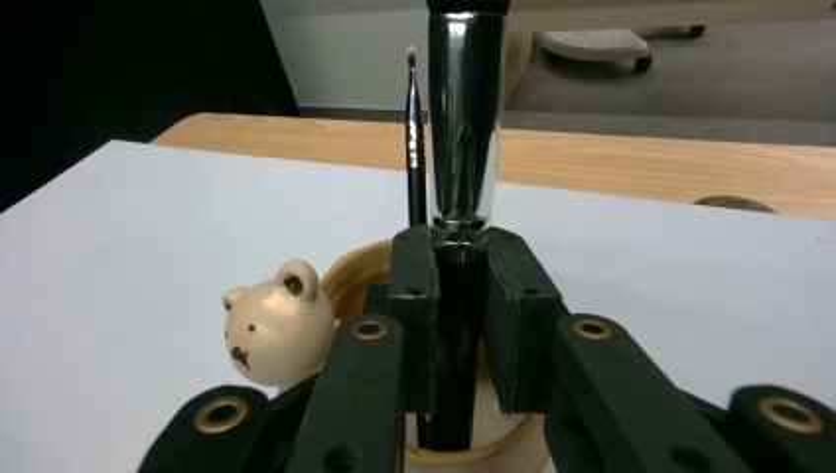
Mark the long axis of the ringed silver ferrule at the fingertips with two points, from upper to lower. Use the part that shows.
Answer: (x=470, y=12) and (x=459, y=243)
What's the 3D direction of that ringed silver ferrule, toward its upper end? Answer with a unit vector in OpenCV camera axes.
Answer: (0.01, -0.92, -0.39)
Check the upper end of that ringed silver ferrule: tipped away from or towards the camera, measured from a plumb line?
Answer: Away from the camera
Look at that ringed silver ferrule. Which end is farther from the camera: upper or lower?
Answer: The lower end
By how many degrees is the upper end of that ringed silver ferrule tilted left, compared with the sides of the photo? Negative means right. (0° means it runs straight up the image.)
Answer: -3
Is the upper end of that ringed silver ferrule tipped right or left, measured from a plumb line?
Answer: Right
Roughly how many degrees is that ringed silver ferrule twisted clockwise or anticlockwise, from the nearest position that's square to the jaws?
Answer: 0 deg
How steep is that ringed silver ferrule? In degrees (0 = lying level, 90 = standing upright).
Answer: 67 deg
